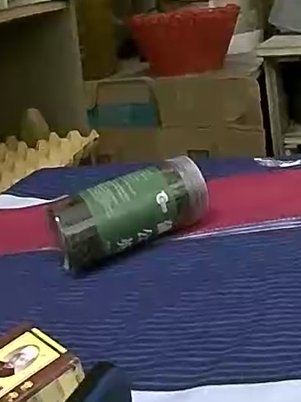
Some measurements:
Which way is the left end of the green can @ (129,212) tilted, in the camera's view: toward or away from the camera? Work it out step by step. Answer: Ends: left (55,246); right (204,180)
Axis, right to left (right, down, forward): x=-0.86, y=0.36, z=-0.37
Result: toward
